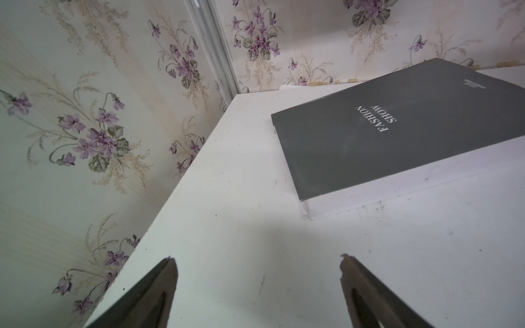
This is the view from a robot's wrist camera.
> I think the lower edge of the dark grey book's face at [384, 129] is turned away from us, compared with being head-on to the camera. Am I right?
No
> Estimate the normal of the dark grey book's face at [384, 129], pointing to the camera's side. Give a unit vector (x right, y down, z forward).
(-0.25, -0.67, -0.70)
